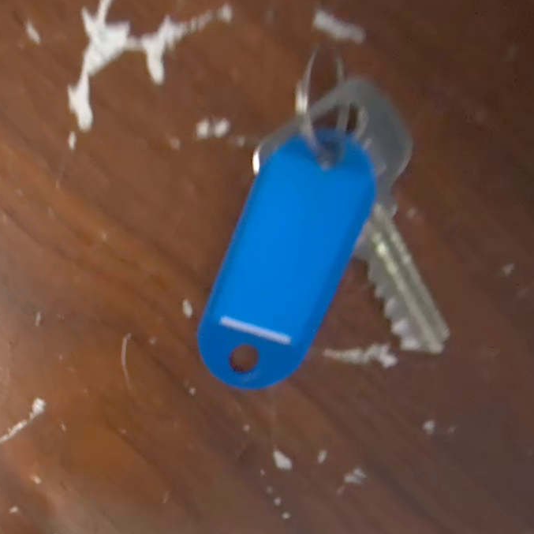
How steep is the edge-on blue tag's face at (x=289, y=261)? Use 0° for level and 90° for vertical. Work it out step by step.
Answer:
Normal (right, down, forward): x=0.27, y=0.13, z=-0.95
Up: x=0.33, y=0.08, z=-0.94
Result: 4°
